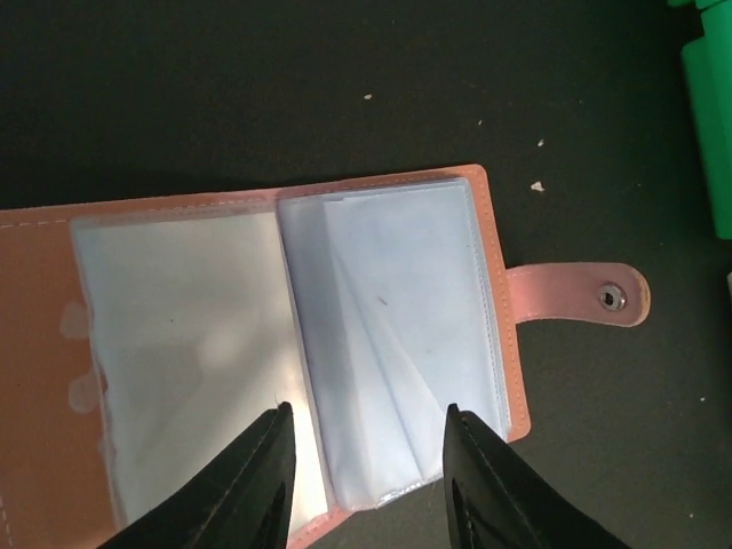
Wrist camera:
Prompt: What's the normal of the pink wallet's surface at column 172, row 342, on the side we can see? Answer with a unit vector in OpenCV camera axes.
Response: [0.40, -0.02, -0.92]

